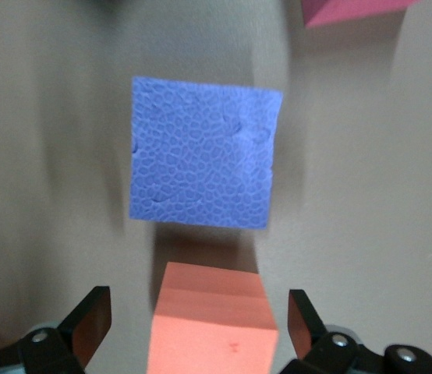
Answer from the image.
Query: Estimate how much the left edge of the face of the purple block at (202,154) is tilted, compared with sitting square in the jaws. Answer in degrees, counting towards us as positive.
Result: 1
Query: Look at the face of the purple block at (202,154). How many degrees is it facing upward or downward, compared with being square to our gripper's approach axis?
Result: down by 7 degrees
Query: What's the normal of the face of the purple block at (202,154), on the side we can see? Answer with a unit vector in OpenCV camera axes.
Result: (0.01, 0.19, -0.98)
